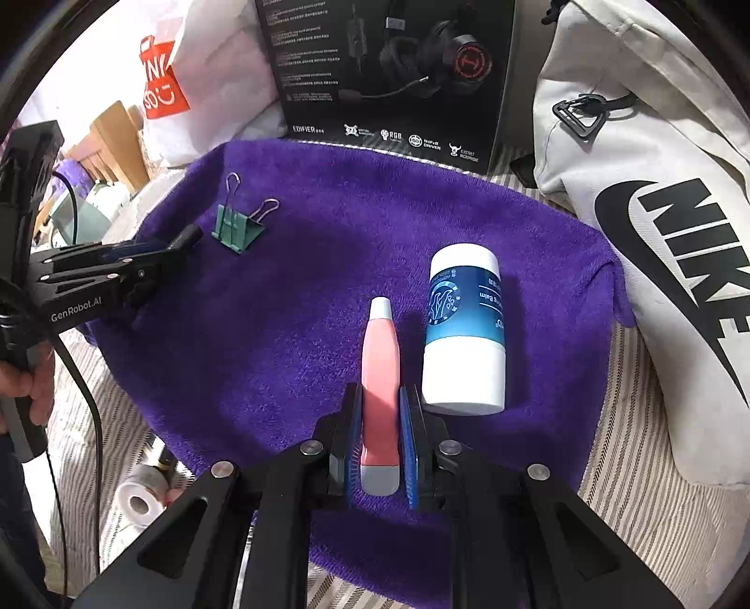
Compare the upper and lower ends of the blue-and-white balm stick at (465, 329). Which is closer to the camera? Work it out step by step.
Ends: upper (464, 243); lower (461, 415)
Axis, lower to upper (right, down, forward): (0.14, -0.88, 0.45)
Result: Lower.
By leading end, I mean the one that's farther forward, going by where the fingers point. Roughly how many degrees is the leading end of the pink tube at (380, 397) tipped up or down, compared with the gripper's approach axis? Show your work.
Ends: upper (381, 297); lower (379, 495)
Axis, lower to upper (right, down, forward): (0.02, -0.92, 0.39)
Fingers: (0.02, -0.21, 0.98)
Result: Up by 55°.
